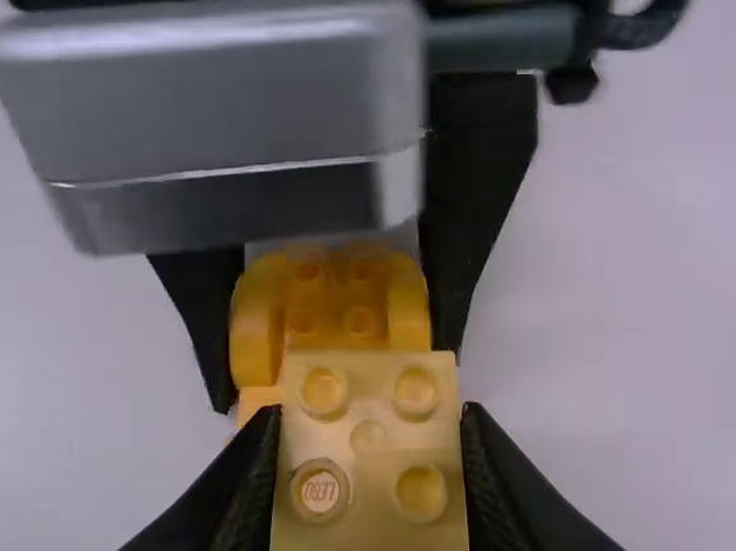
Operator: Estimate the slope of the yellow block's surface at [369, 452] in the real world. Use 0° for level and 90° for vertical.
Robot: 5°
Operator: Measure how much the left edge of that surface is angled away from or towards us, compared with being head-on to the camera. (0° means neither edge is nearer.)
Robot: 3° away
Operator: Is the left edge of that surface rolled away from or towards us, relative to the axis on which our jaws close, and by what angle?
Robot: 2° away
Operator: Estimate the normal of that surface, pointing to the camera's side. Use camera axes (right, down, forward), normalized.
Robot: (-0.05, -0.44, -0.90)
